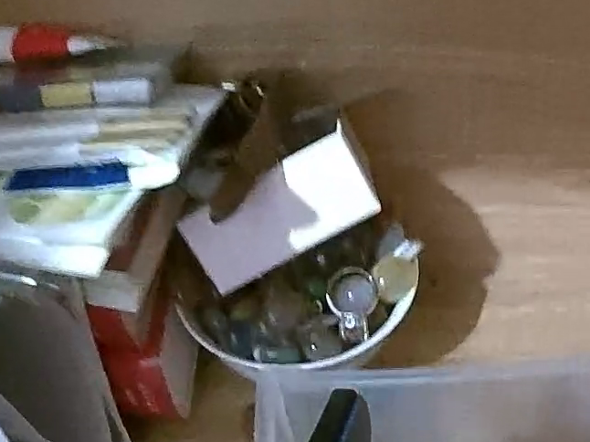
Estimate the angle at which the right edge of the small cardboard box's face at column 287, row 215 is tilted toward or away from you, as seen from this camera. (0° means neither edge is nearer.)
3 deg toward
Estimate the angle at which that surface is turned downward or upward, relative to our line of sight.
21 deg down
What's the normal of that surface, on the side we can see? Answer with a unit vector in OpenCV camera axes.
[-0.04, 0.37, -0.93]
